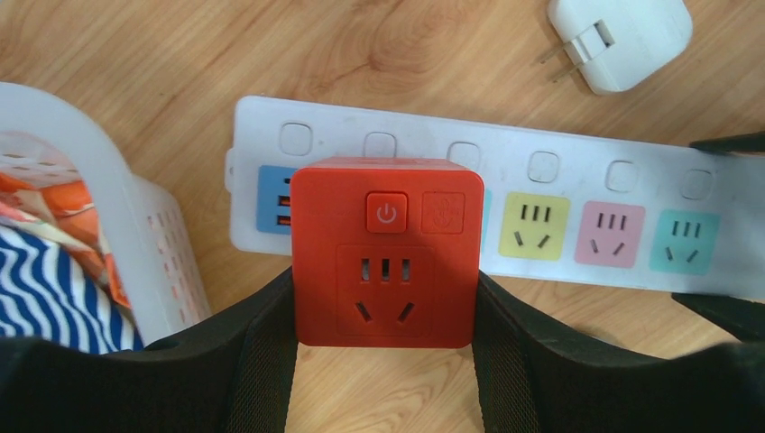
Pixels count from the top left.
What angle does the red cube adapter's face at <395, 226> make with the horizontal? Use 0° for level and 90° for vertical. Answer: 2 degrees
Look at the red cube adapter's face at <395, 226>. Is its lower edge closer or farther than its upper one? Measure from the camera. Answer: farther
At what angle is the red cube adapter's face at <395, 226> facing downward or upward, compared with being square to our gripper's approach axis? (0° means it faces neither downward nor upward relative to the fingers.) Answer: 38 degrees upward
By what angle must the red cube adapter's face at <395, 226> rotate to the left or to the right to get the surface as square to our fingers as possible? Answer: turn it 1 degree to the left
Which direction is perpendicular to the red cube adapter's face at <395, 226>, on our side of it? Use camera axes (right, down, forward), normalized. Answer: (-0.01, 0.19, -0.98)
